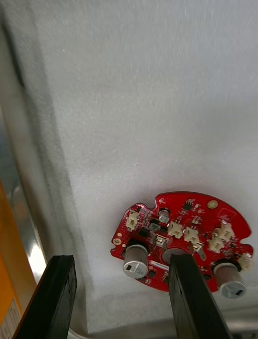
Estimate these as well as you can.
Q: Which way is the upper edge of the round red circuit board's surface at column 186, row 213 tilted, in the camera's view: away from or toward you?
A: toward
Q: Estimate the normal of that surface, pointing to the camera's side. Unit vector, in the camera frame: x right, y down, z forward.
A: [-0.08, 0.42, -0.90]
